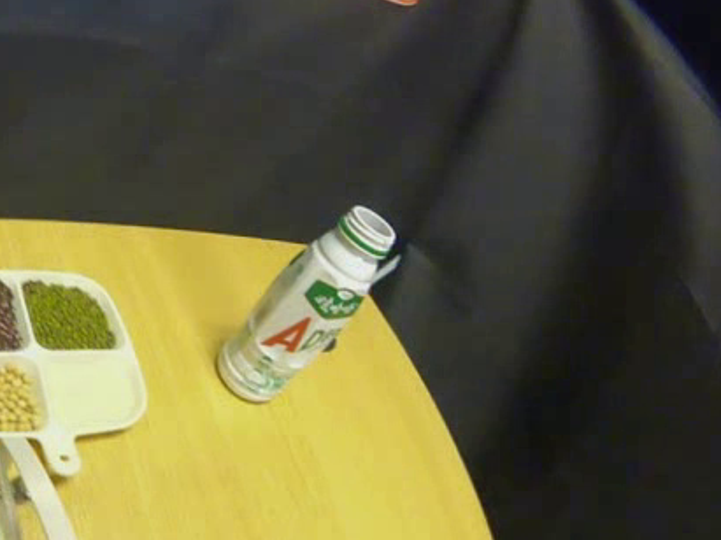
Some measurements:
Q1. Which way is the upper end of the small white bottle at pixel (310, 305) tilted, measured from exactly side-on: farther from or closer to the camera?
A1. Closer.

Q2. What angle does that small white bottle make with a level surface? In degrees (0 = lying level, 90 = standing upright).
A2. 84°.

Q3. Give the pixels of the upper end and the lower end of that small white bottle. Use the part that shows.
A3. (382, 216) and (231, 391)

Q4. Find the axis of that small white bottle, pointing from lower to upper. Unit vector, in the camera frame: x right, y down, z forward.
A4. x=0.60, y=-0.73, z=-0.33

